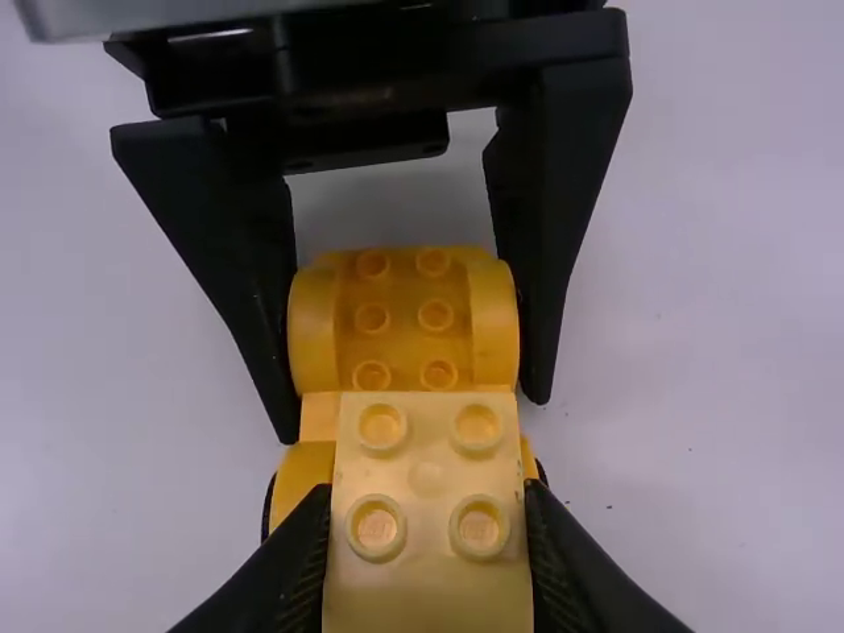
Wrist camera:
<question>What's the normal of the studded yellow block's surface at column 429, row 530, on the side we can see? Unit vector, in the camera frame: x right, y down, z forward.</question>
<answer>[-0.03, -0.47, -0.88]</answer>
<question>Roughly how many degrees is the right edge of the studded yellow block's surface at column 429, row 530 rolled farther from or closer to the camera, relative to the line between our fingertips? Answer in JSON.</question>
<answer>{"direction": "closer", "degrees": 1}</answer>
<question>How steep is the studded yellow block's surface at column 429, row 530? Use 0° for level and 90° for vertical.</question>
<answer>2°</answer>
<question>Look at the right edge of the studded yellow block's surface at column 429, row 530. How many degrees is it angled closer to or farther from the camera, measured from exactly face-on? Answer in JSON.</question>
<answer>{"direction": "closer", "degrees": 1}</answer>
